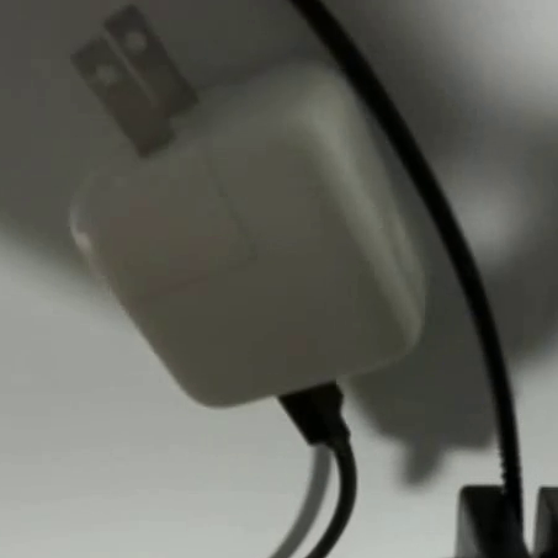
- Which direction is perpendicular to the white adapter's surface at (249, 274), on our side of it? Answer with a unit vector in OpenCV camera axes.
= (-0.17, 0.50, -0.85)
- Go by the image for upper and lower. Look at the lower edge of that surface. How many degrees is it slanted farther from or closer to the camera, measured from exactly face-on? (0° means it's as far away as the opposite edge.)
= 31° farther from the camera
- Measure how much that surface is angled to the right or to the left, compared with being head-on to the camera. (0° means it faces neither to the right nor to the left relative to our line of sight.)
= 13° to the left
